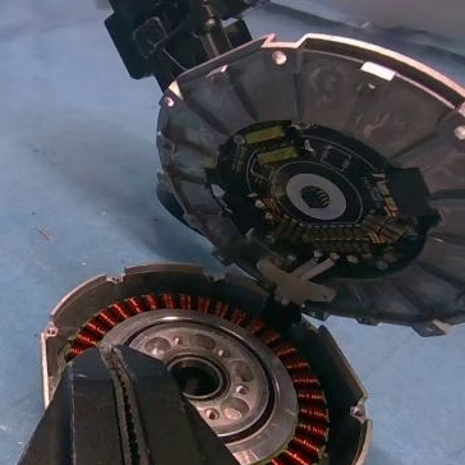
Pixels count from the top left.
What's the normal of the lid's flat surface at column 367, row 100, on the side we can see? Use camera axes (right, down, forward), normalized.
[-0.51, 0.74, -0.44]

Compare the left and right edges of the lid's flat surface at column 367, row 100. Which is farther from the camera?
left

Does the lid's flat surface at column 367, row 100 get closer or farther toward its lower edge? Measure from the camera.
farther

